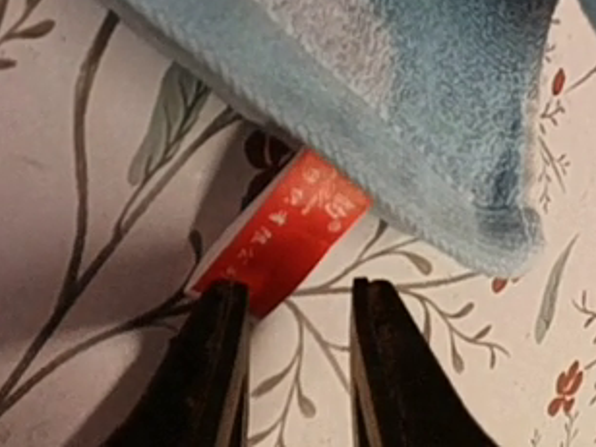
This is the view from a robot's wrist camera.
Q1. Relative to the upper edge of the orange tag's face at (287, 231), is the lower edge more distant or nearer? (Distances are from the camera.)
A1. More distant

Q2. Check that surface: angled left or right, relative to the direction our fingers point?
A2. Right

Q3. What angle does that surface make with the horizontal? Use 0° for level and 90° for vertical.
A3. 28°

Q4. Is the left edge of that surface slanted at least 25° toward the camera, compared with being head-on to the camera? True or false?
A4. False

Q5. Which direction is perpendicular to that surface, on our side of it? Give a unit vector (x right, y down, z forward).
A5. x=0.25, y=0.48, z=-0.84

